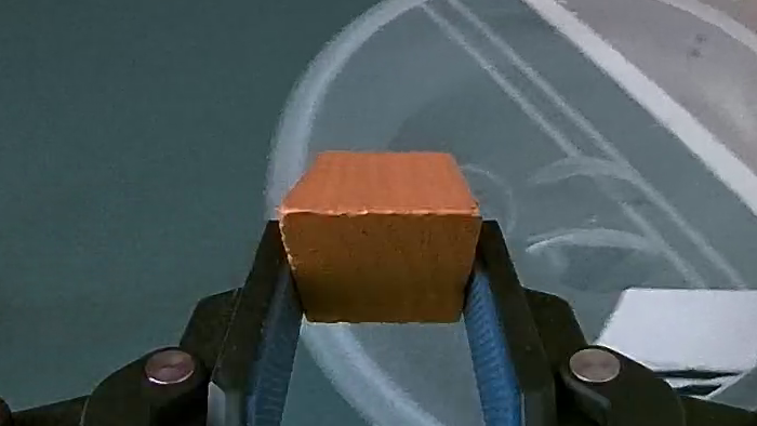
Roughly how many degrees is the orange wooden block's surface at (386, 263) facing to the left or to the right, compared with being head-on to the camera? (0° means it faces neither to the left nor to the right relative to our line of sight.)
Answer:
1 degree to the right
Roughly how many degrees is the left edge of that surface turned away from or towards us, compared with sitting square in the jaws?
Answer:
0 degrees
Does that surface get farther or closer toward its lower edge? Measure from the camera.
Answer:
farther
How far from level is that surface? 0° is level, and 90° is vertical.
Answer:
65 degrees
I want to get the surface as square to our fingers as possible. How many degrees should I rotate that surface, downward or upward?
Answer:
turn it 5 degrees upward
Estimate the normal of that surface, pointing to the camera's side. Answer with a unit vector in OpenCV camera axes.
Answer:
[0.00, 0.54, -0.84]
